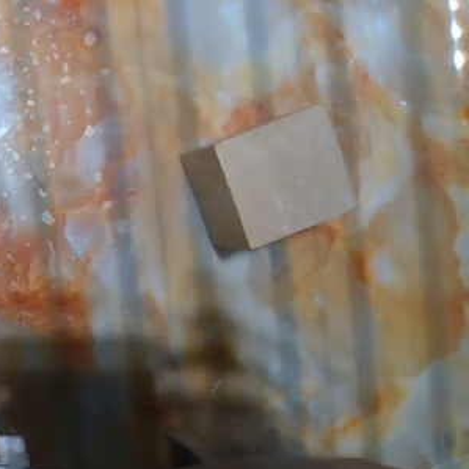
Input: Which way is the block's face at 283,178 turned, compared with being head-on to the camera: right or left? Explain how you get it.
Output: Normal (right, down, forward): [0.35, 0.03, -0.94]
Result: Right
